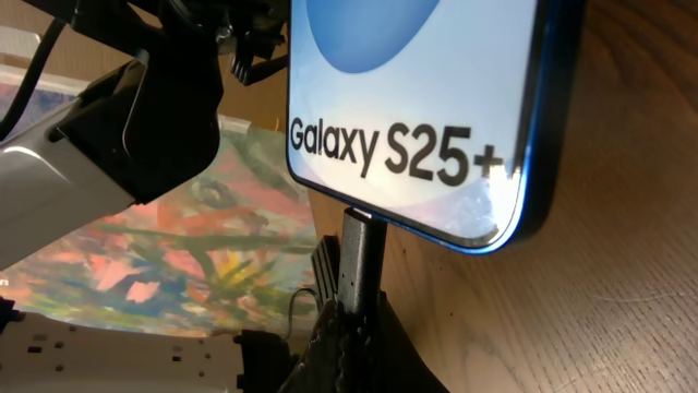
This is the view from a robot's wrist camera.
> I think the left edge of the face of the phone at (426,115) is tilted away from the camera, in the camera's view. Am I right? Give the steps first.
Normal (right, down, forward): (-0.75, 0.06, -0.66)
Result: Yes.
